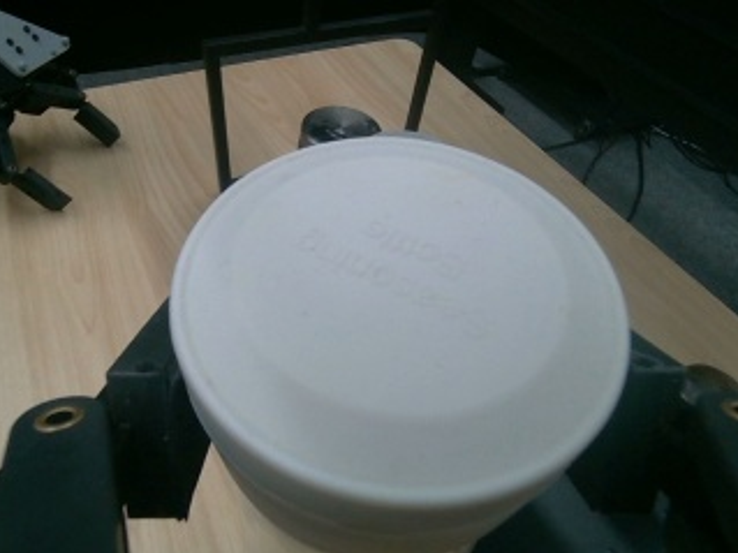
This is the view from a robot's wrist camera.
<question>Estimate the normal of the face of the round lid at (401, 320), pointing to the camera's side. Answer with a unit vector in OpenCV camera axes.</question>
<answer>[0.09, -0.59, -0.80]</answer>
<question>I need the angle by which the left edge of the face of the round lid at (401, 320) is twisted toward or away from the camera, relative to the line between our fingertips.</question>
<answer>0°</answer>
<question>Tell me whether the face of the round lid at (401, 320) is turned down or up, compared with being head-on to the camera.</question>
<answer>up</answer>
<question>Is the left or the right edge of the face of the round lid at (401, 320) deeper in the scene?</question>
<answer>the right edge</answer>
